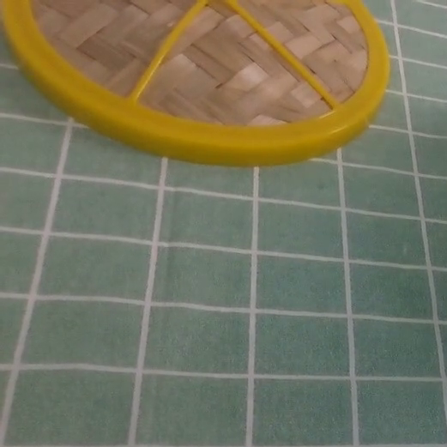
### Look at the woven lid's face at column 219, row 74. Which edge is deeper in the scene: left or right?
the right edge

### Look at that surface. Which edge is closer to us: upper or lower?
the lower edge

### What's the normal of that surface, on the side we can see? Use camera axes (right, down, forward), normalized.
(0.11, -0.47, -0.88)

